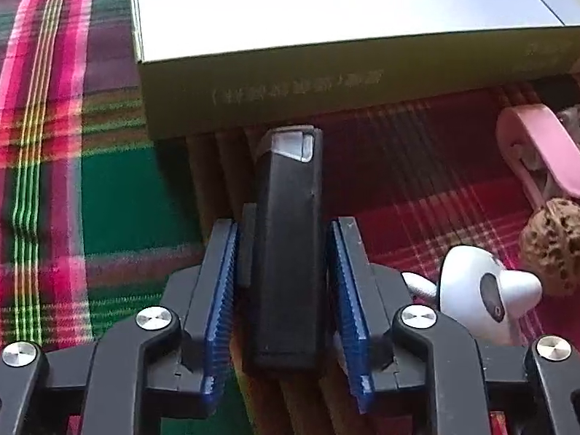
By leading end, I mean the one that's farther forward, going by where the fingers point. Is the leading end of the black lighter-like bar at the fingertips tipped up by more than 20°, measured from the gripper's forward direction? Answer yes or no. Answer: yes
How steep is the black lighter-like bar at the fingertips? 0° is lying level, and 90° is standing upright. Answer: 3°
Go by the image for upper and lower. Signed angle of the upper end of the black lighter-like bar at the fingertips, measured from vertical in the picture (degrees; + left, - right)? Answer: 0
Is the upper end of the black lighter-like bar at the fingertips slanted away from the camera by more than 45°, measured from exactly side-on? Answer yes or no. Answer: no
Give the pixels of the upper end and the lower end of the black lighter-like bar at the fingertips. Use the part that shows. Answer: [287, 125] and [288, 371]
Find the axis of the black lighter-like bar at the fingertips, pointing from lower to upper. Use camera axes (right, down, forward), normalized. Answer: x=0.00, y=-0.92, z=0.40
